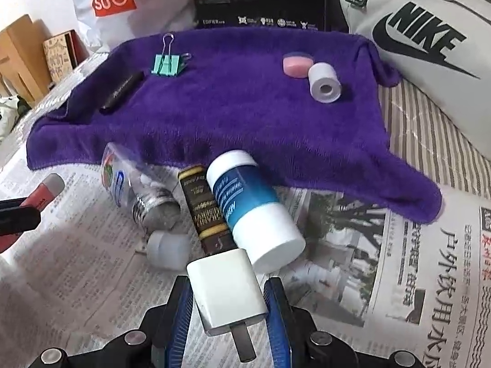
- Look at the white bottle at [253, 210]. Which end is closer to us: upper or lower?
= The lower end.
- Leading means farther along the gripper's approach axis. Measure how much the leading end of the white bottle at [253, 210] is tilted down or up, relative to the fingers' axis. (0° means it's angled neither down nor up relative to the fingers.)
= 41° up.
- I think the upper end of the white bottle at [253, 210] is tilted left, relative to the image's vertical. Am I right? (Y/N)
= Y
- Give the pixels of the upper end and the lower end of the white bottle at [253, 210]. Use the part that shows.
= [222, 154] and [284, 266]
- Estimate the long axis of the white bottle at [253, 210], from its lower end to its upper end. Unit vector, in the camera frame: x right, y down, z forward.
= (-0.41, -0.71, 0.58)
